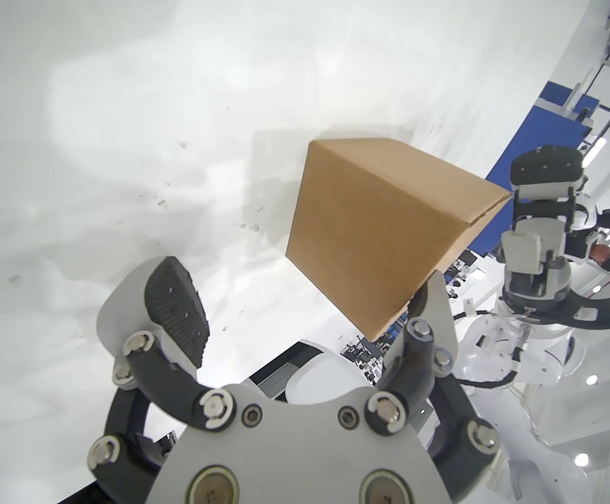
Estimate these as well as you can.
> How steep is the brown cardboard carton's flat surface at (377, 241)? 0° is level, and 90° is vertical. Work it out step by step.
Normal (right, down, forward): [-0.70, 0.34, -0.63]
Up: [0.65, 0.60, -0.47]
Result: 87°.
